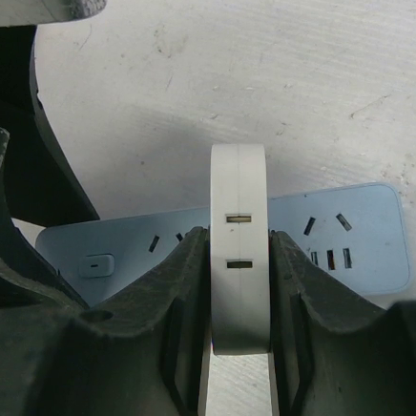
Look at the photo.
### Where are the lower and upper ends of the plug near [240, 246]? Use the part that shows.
[239, 354] and [241, 144]

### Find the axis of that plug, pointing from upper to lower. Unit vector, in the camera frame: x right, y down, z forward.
(-0.02, 0.99, -0.12)

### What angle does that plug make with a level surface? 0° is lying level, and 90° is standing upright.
1°.

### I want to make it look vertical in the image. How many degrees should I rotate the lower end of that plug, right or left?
0°.

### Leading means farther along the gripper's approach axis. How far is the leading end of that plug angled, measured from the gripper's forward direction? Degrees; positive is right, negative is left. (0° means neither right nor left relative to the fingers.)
0

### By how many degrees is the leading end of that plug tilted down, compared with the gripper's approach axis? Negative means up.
-30

